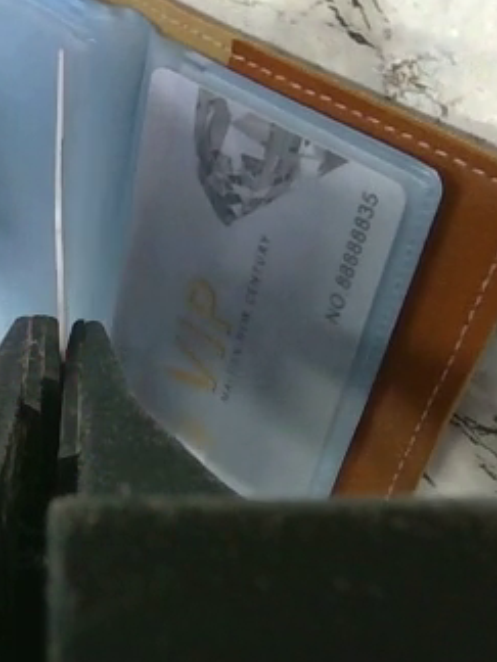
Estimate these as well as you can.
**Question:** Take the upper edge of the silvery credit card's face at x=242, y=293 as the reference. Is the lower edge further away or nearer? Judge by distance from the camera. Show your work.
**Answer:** Normal (right, down, forward): [-0.61, 0.33, -0.72]
Result: Further away.

